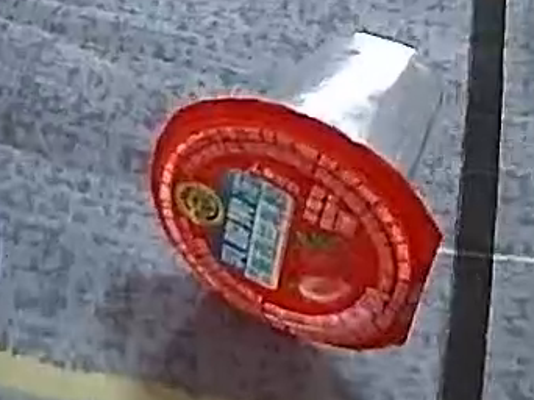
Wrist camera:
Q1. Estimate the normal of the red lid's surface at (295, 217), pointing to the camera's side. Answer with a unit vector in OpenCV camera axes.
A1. [-0.43, 0.57, -0.70]

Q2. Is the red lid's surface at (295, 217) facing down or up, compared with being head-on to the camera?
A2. down

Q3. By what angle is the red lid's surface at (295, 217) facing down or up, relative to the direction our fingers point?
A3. down by 8 degrees

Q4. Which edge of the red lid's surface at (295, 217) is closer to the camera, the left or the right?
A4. right

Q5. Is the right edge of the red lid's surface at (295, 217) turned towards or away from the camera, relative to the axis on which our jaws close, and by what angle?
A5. towards by 26 degrees

